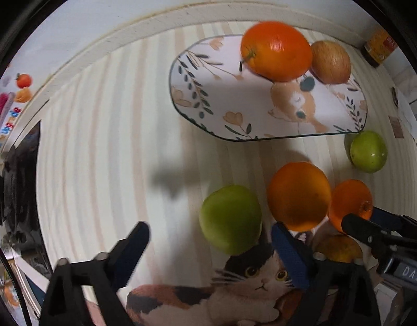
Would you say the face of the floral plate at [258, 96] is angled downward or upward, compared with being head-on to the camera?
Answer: Up.
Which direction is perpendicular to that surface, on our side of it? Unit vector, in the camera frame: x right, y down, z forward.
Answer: [-0.08, -0.18, -0.98]
